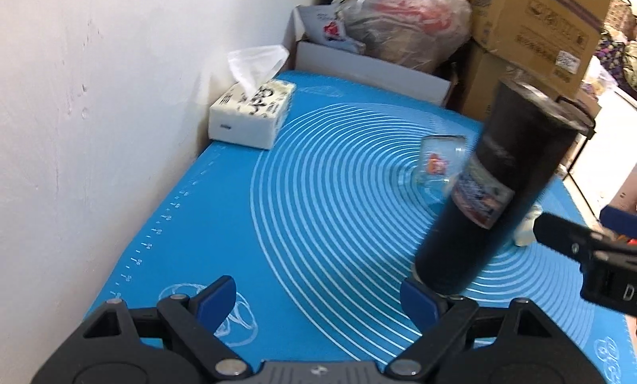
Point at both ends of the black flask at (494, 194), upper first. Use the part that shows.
(546, 95) and (429, 287)
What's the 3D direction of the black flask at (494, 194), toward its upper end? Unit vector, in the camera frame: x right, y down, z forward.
x=0.14, y=-0.75, z=-0.64
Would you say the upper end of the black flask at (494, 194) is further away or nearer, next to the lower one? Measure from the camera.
nearer
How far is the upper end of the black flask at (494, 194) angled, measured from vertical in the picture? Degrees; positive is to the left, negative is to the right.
-31
